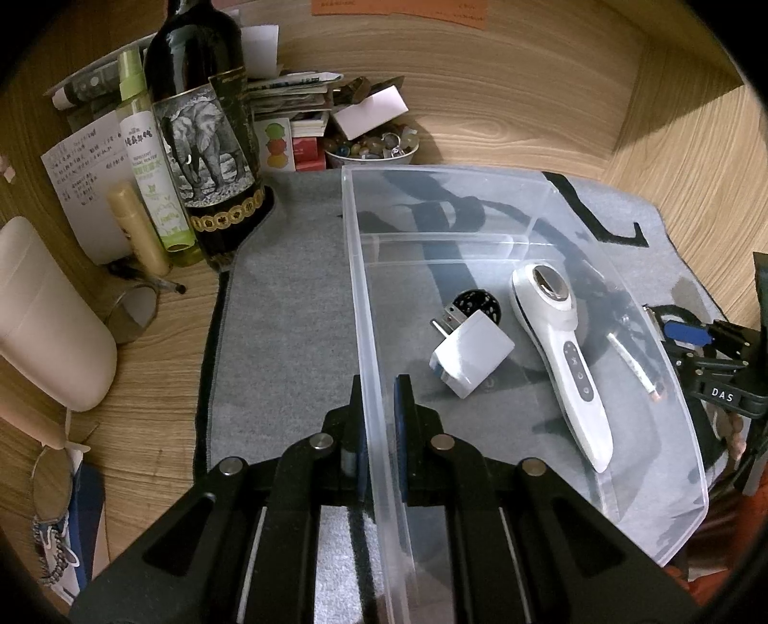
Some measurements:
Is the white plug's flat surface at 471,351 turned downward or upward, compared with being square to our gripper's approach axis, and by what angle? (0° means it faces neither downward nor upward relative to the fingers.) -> 36° up
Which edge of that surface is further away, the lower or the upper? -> upper
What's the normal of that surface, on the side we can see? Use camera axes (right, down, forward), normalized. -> (-0.04, -0.36, -0.93)
